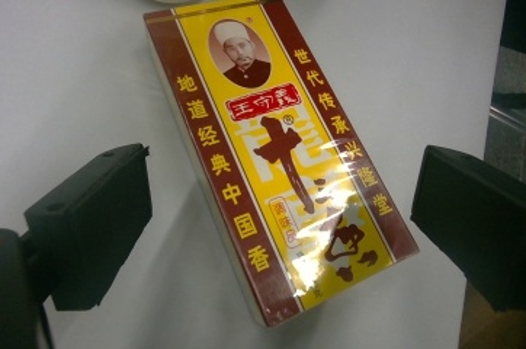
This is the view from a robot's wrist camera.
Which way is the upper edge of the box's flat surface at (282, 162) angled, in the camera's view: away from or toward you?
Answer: away
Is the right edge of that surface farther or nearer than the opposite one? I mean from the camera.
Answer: farther
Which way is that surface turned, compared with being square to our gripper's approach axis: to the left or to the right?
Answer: right
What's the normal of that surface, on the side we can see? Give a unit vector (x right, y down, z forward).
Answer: [0.19, -0.34, -0.92]
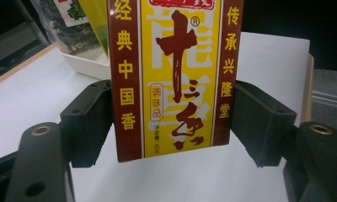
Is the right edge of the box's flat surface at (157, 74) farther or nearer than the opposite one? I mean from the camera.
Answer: farther
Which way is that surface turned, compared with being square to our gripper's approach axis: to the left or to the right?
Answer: right
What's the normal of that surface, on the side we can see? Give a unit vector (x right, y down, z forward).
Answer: [0.29, 0.23, -0.93]
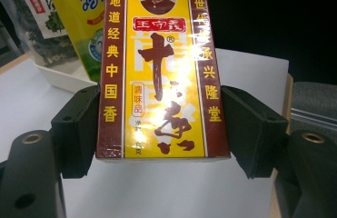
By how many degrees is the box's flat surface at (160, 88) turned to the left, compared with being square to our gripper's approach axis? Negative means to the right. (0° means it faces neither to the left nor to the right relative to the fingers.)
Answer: -4
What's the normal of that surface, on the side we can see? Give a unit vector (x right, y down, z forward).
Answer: [0.15, -0.33, -0.93]
